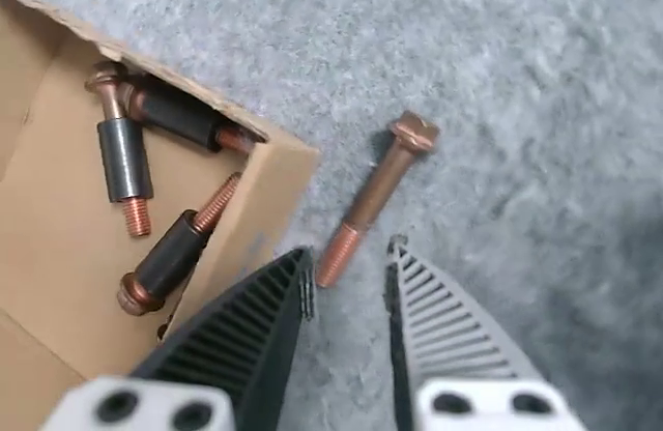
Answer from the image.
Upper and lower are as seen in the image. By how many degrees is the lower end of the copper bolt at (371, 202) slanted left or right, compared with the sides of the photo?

left by 33°

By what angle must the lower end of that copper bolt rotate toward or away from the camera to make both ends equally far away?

turn it toward the camera by 17°

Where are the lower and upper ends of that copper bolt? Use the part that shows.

(317, 285) and (424, 119)

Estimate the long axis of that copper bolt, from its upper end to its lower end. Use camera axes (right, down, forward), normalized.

(-0.50, 0.80, 0.34)

